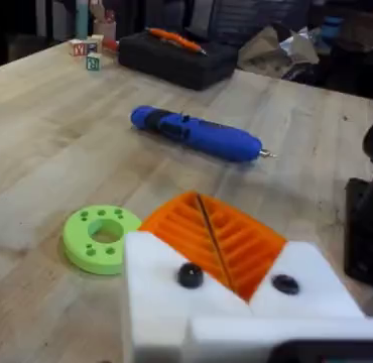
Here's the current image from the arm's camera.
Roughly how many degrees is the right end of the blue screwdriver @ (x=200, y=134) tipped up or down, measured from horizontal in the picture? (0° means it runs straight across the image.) down by 18 deg
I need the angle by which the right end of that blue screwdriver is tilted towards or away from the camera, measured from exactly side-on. towards the camera by 14 deg
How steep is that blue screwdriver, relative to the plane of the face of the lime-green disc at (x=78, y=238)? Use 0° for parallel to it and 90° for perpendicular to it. 1 deg
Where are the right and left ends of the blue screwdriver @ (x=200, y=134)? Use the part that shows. (x=273, y=158) and (x=132, y=112)
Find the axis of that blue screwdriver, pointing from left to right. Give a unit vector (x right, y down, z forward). (0.91, 0.36, -0.22)
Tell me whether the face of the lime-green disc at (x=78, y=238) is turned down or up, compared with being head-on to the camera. up
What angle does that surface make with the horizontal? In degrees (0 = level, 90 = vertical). 0 deg
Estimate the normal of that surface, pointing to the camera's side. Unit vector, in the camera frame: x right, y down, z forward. (0.19, -0.80, -0.56)
